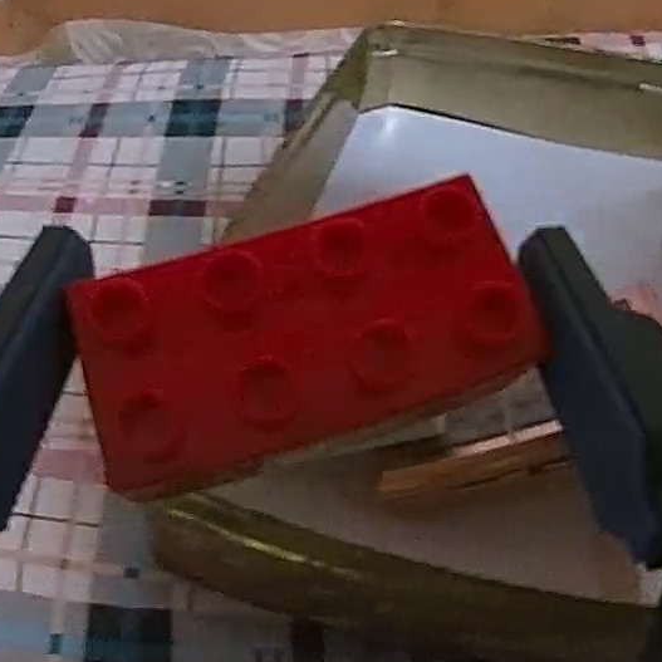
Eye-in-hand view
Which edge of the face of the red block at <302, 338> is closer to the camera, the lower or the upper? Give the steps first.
Normal (right, down, forward): (0.04, -0.31, -0.95)
Result: Lower

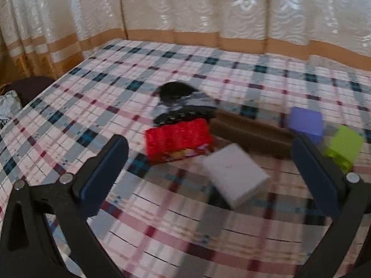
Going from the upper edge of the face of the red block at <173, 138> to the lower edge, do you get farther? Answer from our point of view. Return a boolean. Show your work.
Normal (right, down, forward): (-0.06, -0.48, -0.88)
Result: False

